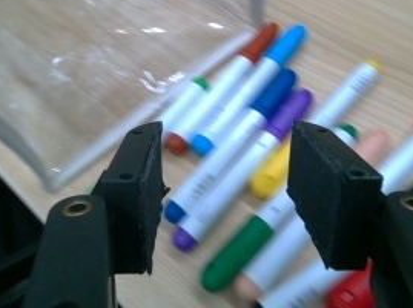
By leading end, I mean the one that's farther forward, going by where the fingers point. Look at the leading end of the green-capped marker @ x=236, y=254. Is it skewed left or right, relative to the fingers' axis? Right.
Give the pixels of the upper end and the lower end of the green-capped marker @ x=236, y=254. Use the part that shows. x=265, y=222 and x=204, y=288
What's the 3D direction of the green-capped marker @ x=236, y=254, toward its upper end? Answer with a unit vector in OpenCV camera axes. (0.71, -0.66, 0.25)
